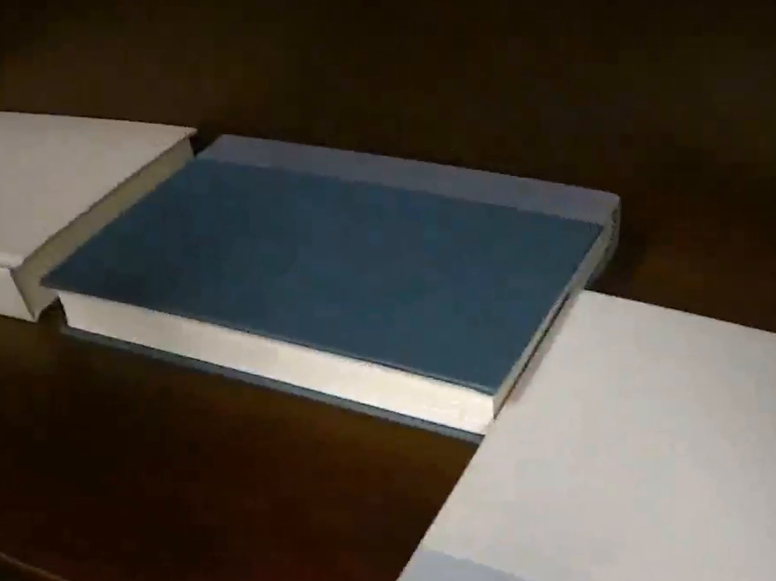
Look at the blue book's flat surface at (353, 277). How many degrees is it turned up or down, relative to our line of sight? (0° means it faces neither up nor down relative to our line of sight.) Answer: up by 57°
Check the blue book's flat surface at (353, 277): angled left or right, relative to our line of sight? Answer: left
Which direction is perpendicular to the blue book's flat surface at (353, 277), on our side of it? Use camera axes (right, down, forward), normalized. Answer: [-0.13, -0.82, -0.56]
